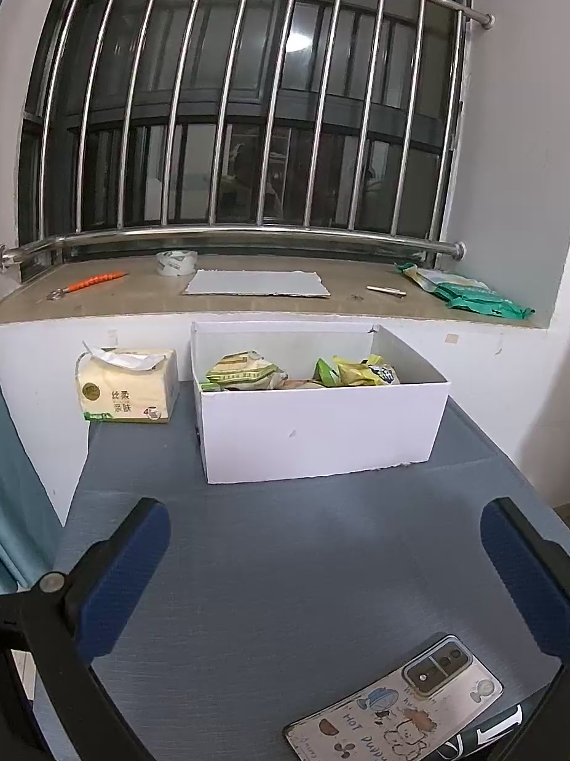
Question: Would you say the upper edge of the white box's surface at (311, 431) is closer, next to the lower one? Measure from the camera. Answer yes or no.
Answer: yes

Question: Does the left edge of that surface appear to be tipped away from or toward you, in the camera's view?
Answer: toward

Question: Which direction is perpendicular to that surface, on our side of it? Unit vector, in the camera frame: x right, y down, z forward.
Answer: [0.20, 0.47, -0.86]

